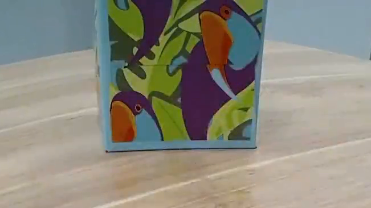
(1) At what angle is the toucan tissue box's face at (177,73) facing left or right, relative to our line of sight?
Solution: 7 degrees right
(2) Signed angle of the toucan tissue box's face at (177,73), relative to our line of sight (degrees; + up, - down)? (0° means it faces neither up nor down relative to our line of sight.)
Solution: -10
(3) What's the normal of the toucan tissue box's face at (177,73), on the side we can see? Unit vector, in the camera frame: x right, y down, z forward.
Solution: (0.13, 0.22, -0.97)
